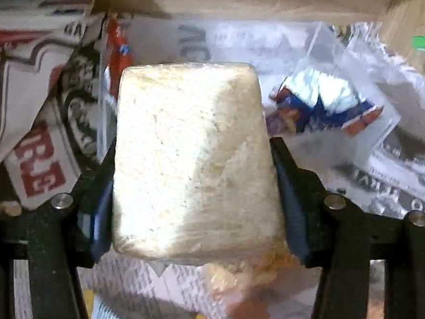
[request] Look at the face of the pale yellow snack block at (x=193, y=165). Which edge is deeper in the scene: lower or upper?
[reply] Upper
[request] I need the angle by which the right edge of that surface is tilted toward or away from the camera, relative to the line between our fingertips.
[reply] 6 degrees away
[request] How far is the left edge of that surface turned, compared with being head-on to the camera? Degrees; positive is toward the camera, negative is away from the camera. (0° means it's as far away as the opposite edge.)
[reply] 6
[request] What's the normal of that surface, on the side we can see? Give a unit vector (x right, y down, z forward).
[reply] (0.15, -0.36, -0.92)
